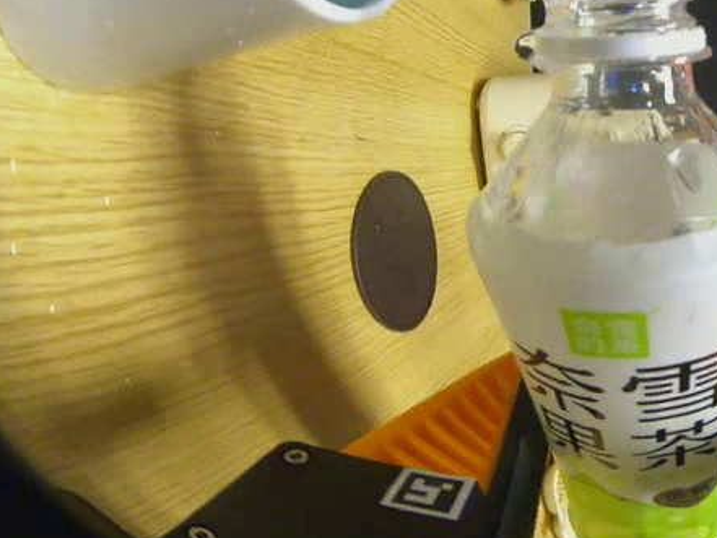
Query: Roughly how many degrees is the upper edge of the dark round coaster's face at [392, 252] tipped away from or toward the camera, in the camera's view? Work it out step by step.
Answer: Normal (right, down, forward): (0.84, -0.01, -0.54)
Result: away by 3°
